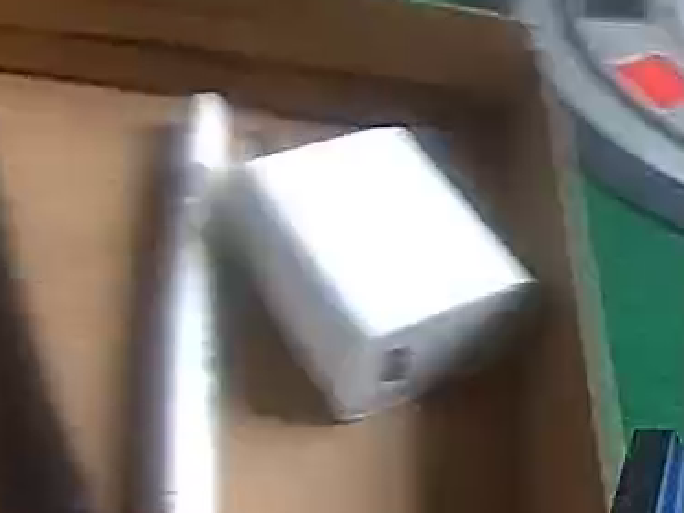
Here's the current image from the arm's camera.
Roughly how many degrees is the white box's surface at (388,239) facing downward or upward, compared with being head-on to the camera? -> 44° up
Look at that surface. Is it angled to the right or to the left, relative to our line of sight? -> right
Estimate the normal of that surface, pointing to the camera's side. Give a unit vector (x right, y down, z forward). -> x=0.10, y=-0.68, z=-0.73
